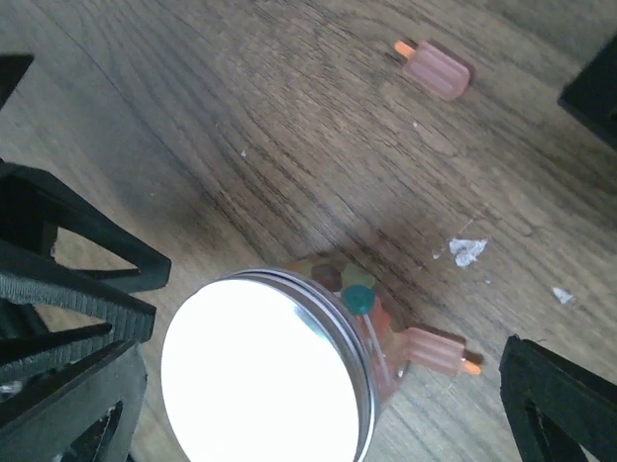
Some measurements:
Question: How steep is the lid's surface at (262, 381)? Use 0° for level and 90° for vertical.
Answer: 2 degrees.

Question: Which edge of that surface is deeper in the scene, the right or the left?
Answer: Left.

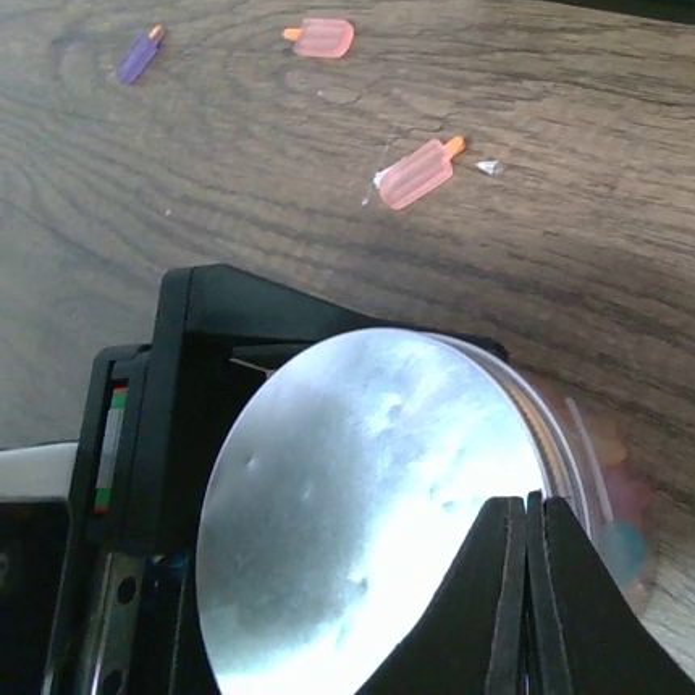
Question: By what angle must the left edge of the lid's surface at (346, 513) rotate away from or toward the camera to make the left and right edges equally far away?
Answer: Turn it toward the camera by 38 degrees.

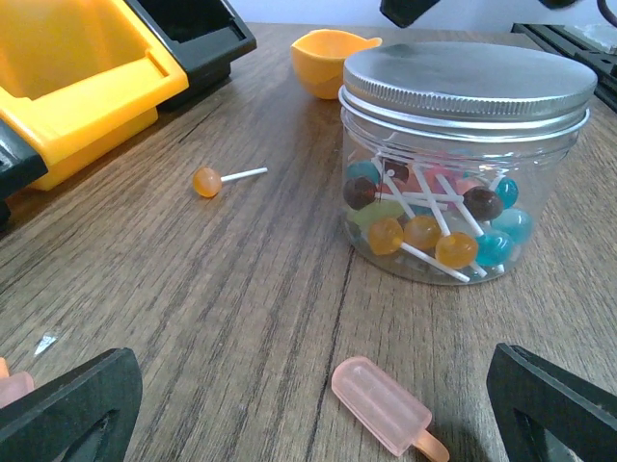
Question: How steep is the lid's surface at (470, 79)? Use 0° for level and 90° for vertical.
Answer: 3 degrees.

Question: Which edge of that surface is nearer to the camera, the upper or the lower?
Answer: Lower.

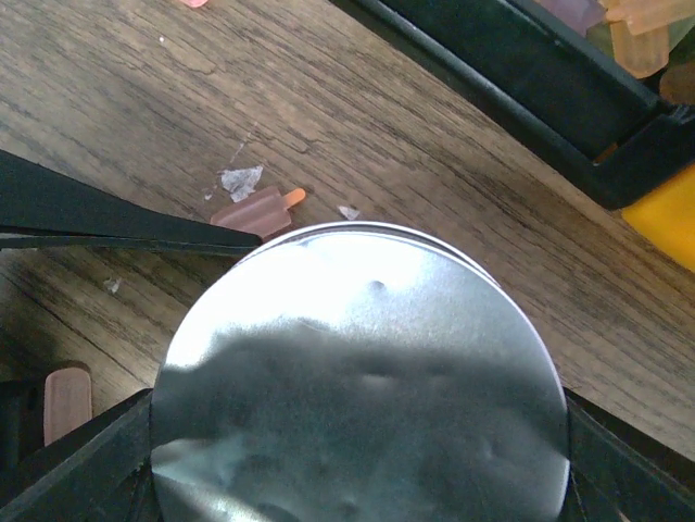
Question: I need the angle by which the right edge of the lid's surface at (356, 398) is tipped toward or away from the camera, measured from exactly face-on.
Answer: Toward by 3 degrees.

